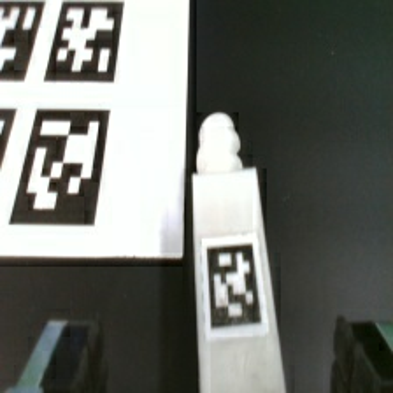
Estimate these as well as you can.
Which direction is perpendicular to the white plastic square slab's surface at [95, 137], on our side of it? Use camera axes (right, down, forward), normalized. x=0.00, y=-0.53, z=-0.85
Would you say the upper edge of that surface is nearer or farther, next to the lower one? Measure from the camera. Farther
